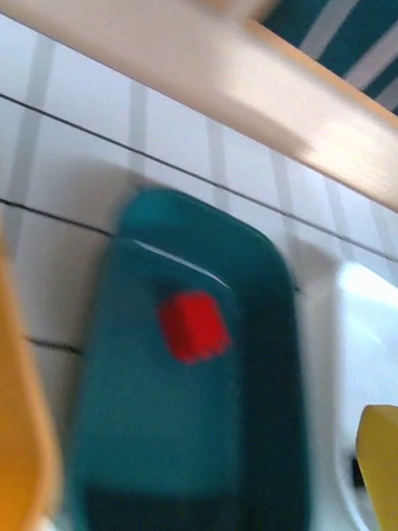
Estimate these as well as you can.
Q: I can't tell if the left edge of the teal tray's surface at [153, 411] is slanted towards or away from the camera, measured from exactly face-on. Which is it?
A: towards
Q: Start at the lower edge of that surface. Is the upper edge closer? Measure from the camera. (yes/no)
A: no
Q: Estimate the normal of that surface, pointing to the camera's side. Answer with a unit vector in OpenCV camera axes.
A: [0.58, -0.41, -0.70]
